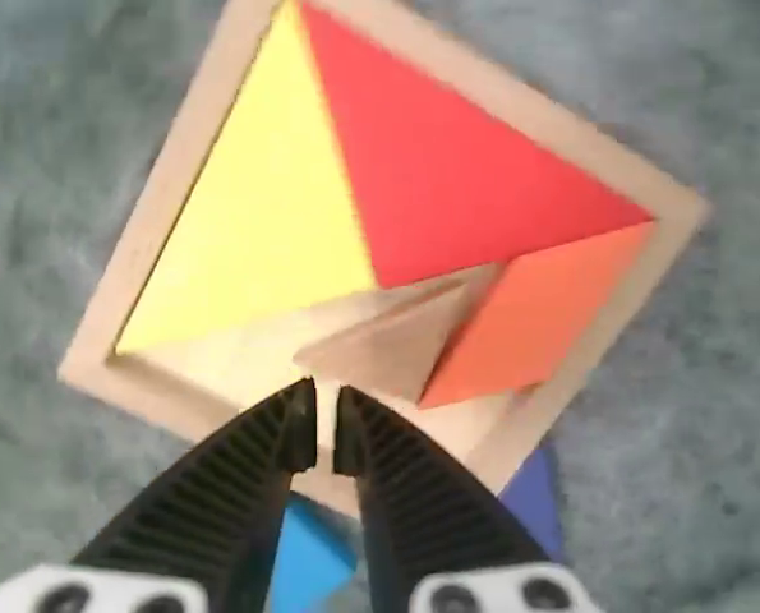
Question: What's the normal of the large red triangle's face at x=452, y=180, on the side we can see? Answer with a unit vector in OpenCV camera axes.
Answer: x=0.07, y=0.31, z=-0.95

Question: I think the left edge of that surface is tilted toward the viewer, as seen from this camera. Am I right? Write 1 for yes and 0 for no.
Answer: 1

